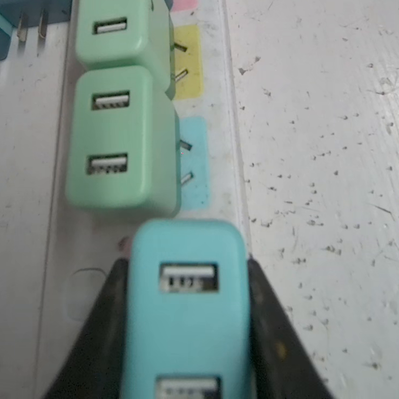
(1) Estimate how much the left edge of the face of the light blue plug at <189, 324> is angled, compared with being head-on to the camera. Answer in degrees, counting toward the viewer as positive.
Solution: -1
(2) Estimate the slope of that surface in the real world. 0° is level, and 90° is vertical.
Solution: 9°
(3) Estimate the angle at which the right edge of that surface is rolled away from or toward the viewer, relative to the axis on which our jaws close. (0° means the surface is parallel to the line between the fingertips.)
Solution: 2° toward
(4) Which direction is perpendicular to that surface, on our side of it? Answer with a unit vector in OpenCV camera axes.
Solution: x=0.00, y=-0.10, z=-1.00
